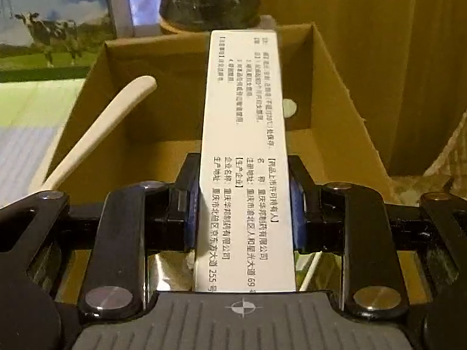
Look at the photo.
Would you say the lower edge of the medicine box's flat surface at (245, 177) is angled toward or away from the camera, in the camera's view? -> toward the camera
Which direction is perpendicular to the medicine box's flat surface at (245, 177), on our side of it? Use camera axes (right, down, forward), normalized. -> [-0.01, -0.56, -0.83]
